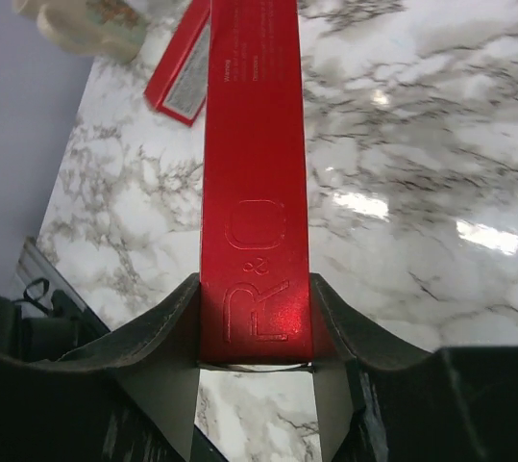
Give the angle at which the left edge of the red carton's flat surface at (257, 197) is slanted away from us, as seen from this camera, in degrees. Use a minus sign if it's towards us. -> 4
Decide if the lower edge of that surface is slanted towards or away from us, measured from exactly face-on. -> Towards us.
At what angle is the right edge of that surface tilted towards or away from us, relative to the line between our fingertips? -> 1 degree towards us.
